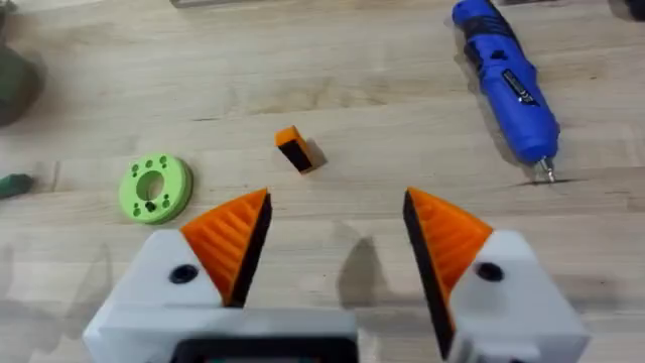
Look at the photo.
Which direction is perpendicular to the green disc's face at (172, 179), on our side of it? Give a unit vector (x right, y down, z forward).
x=-0.21, y=-0.29, z=-0.93
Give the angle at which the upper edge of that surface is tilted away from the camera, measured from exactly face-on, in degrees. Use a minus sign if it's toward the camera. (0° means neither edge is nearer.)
21
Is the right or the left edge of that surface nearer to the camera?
Right
